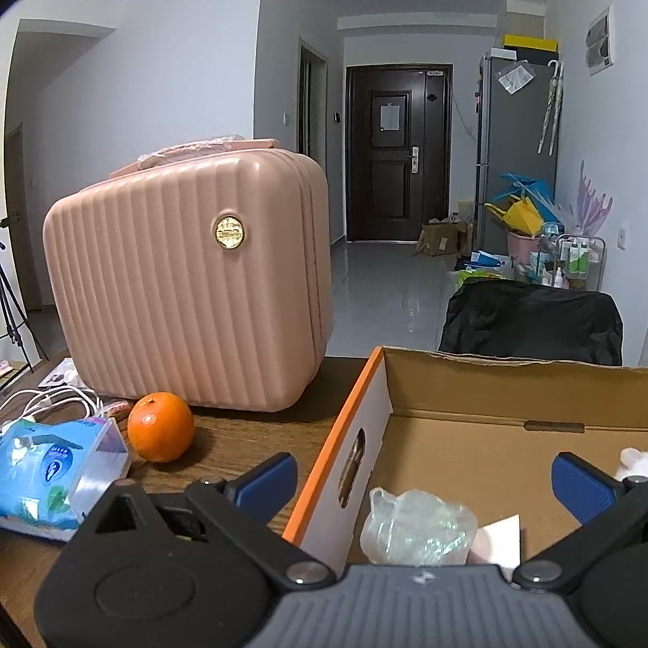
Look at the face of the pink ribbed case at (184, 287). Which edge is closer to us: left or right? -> Right
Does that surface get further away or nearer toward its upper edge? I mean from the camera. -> Nearer
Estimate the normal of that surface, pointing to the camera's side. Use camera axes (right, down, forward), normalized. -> (-0.24, 0.39, -0.89)
